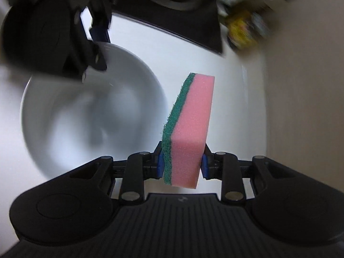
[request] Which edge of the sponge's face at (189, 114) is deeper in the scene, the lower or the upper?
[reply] the upper edge
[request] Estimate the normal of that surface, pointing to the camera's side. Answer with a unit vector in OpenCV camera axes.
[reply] (-0.02, -0.66, -0.75)
